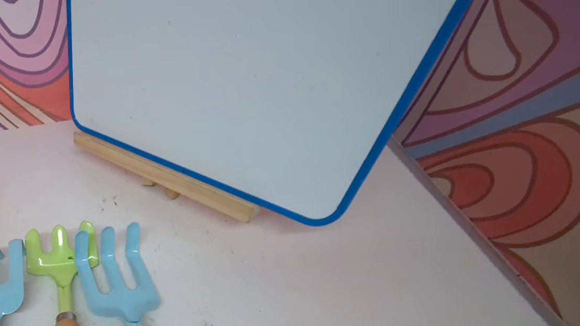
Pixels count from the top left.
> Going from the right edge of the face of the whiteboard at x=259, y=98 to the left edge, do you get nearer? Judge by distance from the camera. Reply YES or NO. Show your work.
Normal (right, down, forward): (-0.36, 0.32, -0.88)
Result: NO
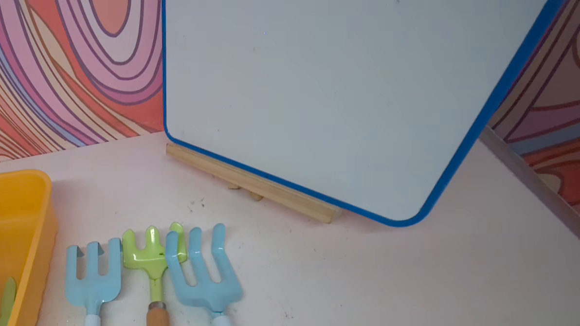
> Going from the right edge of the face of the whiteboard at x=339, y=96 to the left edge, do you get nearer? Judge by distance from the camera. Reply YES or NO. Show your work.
Normal (right, down, forward): (-0.51, 0.34, -0.79)
Result: NO
